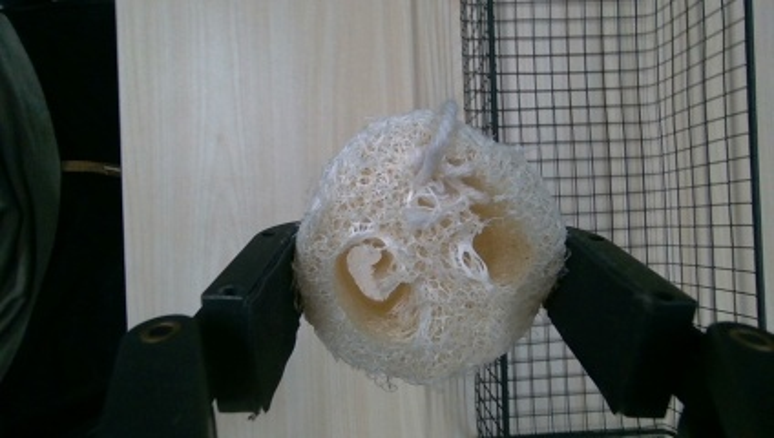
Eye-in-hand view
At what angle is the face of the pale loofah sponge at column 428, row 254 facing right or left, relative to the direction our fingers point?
Right by 3 degrees
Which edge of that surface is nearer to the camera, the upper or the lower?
Upper
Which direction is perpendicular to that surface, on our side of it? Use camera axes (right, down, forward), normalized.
(0.05, 0.14, -0.99)
